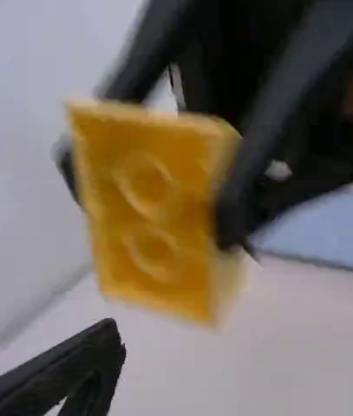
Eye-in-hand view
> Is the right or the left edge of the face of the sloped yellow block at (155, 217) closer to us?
right
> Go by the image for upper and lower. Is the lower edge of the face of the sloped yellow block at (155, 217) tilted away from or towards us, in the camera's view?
away
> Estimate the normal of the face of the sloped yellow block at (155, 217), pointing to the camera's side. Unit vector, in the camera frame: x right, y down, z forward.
[-0.50, 0.37, -0.78]
